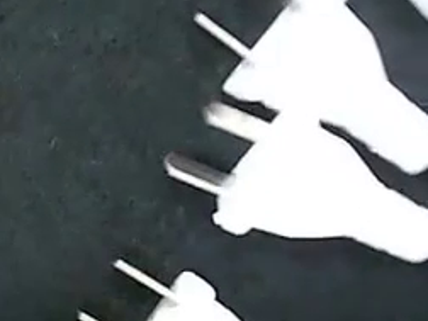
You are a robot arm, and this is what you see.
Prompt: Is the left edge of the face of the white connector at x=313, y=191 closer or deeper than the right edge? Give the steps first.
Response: Normal (right, down, forward): x=0.30, y=0.04, z=-0.95
Result: closer

